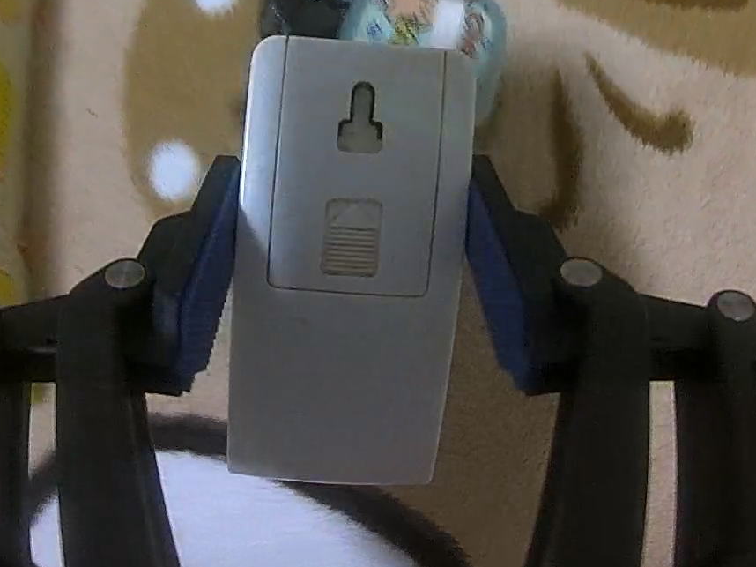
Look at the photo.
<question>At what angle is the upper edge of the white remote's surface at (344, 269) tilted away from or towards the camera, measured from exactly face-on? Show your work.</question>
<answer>Normal (right, down, forward): (0.06, 0.25, -0.97)
Result: towards by 13 degrees</answer>
